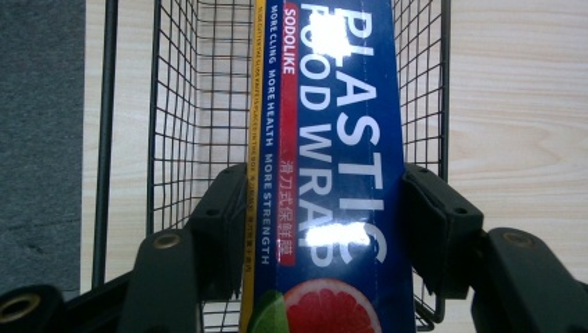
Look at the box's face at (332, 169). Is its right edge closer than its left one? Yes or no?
no

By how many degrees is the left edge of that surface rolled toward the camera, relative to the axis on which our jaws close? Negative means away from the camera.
8

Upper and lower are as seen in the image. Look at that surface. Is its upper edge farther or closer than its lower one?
farther

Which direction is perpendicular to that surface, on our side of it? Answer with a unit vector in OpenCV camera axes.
[0.15, -0.26, -0.95]

